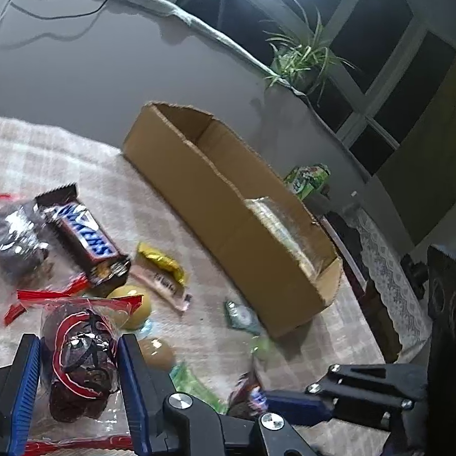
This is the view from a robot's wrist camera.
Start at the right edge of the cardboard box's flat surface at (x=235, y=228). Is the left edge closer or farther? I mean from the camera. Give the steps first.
Normal (right, down, forward): [-0.43, 0.26, -0.86]
Result: Farther.

